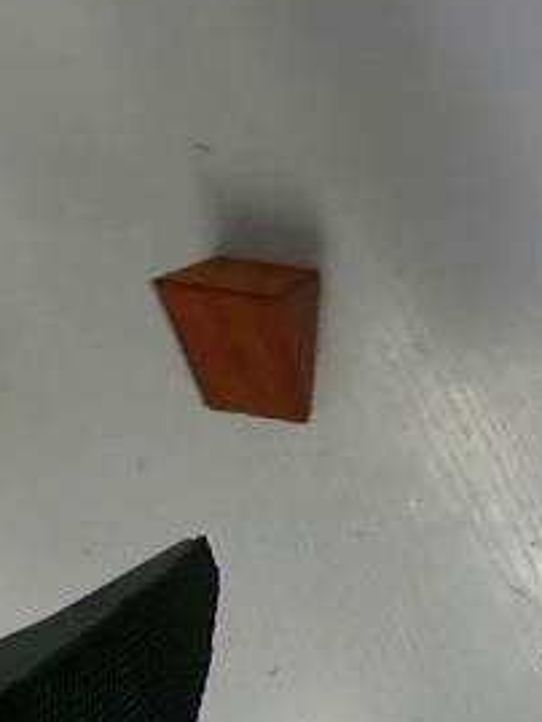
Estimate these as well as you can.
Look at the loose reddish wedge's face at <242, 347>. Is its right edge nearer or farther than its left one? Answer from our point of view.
nearer
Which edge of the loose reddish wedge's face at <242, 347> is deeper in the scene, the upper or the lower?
lower
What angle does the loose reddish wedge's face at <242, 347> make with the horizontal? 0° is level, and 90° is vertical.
36 degrees
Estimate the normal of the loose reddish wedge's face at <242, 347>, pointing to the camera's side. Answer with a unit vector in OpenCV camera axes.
[-0.11, 0.75, -0.65]
